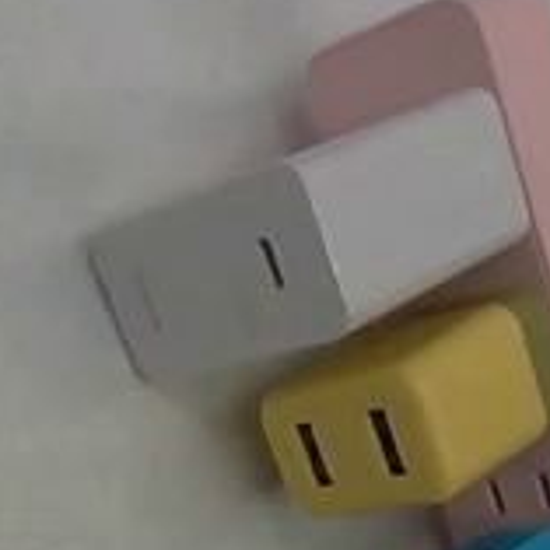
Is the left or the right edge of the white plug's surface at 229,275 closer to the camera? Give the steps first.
Normal (right, down, forward): (-0.66, 0.25, -0.71)
Result: the right edge
